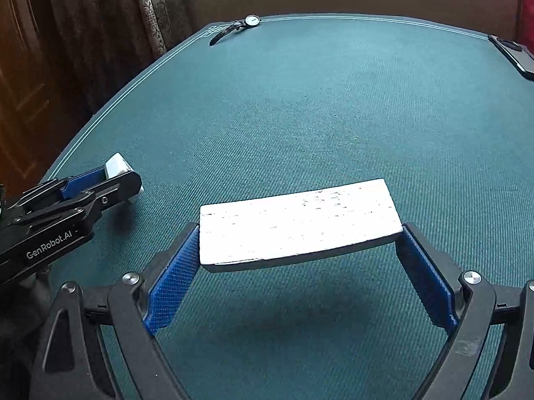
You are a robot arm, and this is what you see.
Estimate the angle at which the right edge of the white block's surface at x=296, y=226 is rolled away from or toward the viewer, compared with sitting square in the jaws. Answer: 1 degree toward
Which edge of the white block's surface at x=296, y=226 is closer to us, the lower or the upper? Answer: Lower
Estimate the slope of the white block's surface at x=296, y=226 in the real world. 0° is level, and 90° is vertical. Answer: 7 degrees
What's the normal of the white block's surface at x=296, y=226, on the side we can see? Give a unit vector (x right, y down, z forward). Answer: x=-0.12, y=-0.53, z=-0.84
